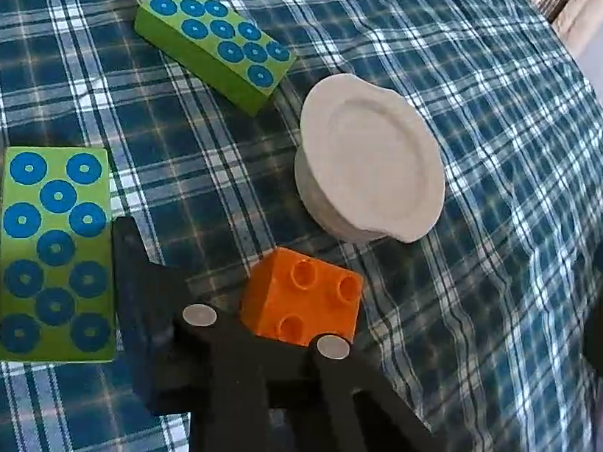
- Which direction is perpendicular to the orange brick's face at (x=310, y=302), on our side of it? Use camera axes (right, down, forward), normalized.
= (0.43, -0.32, -0.84)
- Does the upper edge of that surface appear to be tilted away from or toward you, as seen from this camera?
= Away.
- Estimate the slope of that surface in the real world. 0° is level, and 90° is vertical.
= 4°.
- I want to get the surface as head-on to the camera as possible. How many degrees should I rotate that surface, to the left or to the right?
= Turn it left by 28°.
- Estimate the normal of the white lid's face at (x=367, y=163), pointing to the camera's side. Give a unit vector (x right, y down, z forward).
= (0.50, -0.33, -0.80)
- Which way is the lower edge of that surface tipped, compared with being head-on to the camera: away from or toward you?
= Toward.
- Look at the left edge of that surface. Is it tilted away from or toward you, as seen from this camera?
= Toward.
